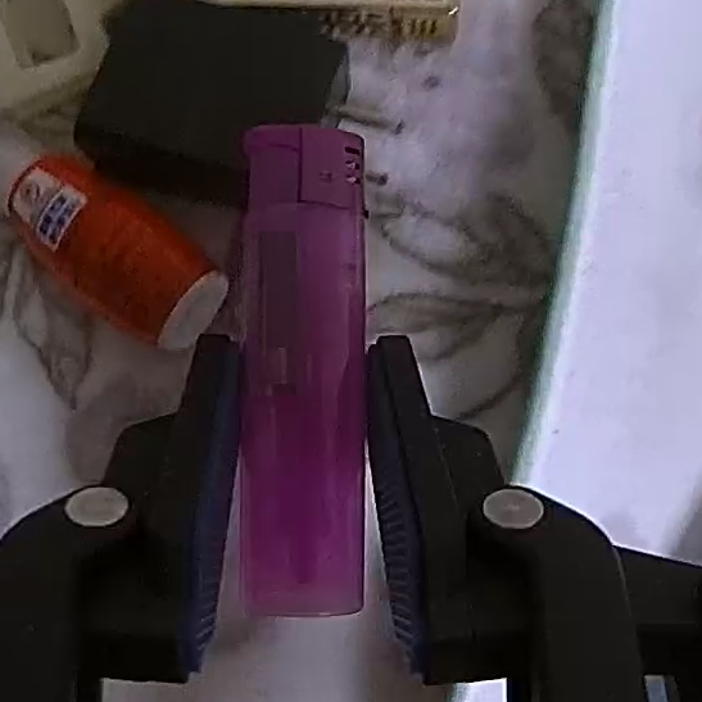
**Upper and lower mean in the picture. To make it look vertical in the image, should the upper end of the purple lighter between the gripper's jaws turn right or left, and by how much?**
Turn it 1° right.

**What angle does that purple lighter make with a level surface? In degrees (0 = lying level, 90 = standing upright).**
8°.

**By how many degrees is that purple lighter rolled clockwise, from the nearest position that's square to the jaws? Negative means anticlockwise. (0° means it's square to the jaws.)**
-1

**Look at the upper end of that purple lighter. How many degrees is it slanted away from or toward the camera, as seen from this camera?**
2° toward.

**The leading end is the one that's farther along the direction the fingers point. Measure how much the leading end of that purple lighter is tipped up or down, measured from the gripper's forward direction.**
61° up.

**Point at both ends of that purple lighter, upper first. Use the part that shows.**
x=298, y=125 and x=303, y=616

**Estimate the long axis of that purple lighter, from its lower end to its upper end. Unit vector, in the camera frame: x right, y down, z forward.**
(-0.02, -1.00, -0.01)

